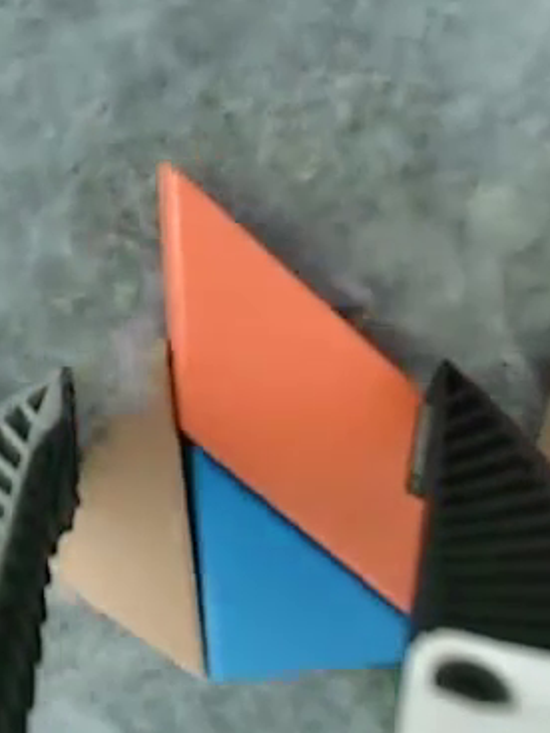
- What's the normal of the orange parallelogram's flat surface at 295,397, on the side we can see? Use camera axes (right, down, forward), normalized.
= [0.11, 0.15, -0.98]
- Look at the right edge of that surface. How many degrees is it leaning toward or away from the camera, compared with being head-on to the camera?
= away by 8°
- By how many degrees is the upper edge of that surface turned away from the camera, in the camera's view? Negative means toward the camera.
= -11
